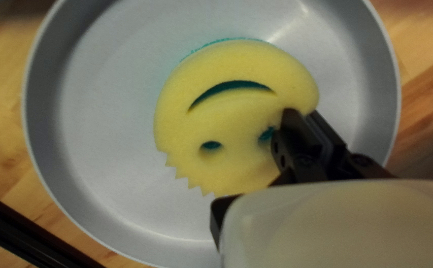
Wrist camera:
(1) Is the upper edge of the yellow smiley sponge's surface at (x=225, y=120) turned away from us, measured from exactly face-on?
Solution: no
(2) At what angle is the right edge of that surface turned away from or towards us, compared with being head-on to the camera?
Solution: 7° away
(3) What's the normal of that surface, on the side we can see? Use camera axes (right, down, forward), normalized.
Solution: x=0.08, y=0.53, z=-0.84
